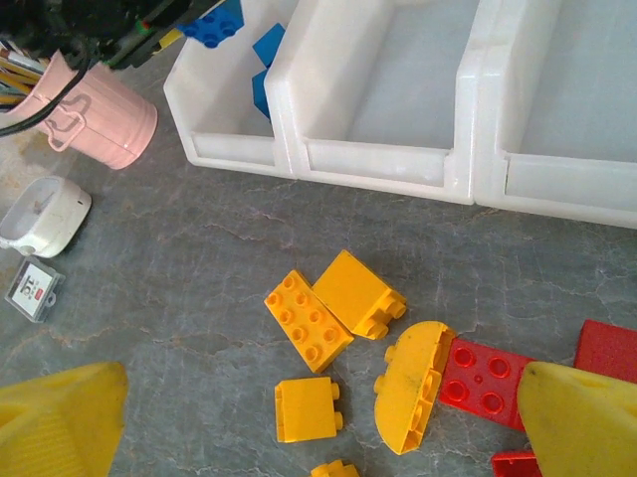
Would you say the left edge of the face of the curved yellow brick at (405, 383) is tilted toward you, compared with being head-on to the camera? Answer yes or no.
No
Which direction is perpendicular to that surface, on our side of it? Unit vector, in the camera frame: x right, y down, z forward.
x=-0.47, y=-0.32, z=-0.82
